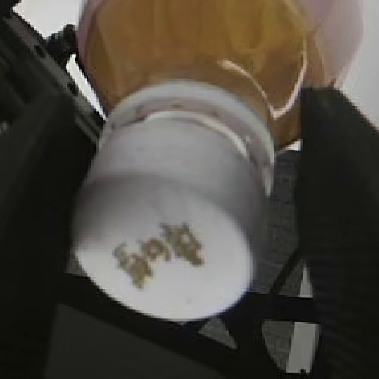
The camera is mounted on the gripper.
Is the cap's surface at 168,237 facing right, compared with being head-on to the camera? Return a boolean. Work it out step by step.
Normal (right, down, forward): [-0.23, 0.56, -0.80]
Result: false
